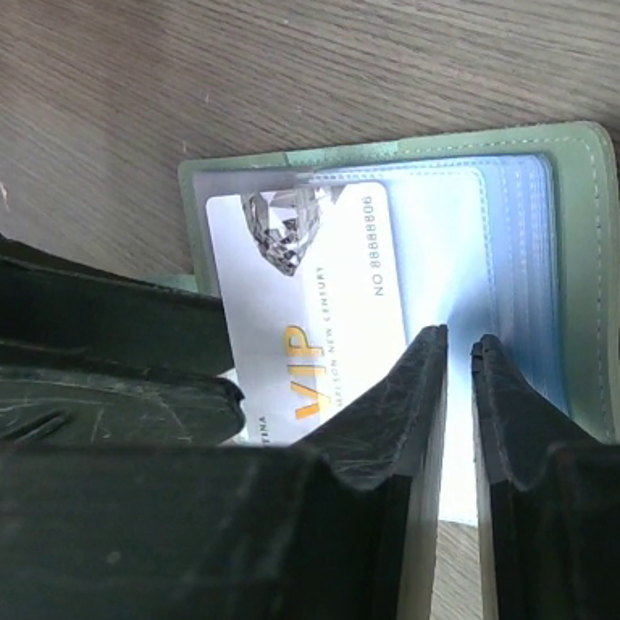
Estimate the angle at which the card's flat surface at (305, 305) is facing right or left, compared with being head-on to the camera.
Left by 35°
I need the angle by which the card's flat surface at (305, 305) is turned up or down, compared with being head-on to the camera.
Down by 21°
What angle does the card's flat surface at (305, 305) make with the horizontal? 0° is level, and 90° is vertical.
16°
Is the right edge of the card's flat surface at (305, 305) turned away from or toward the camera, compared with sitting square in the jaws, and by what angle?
Toward by 19°
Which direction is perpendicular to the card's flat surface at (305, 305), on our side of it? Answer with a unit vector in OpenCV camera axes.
[-0.54, 0.31, -0.78]
